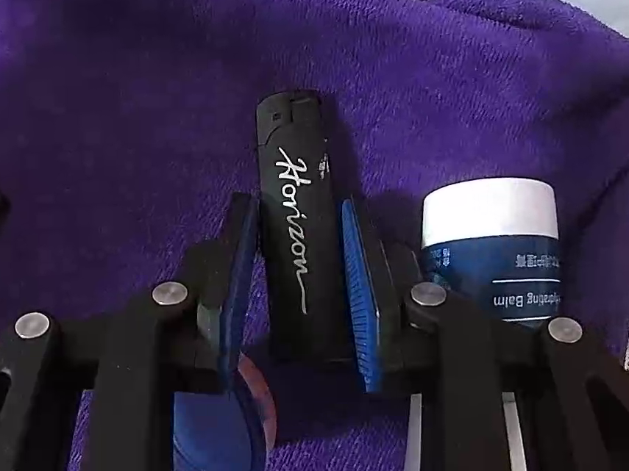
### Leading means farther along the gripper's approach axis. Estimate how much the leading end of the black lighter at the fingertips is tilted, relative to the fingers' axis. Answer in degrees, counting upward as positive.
46

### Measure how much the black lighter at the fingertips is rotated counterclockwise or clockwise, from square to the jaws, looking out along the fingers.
CCW by 7 degrees.

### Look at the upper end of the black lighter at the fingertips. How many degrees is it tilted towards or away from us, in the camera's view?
Away by 13 degrees.

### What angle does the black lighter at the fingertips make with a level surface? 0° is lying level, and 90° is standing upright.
0 degrees.

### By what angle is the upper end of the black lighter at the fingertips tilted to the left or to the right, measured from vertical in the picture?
Left by 5 degrees.

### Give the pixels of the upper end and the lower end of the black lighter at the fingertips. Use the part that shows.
(288,91) and (314,363)

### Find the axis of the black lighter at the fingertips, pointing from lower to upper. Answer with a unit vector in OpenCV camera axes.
x=-0.10, y=-0.98, z=0.19

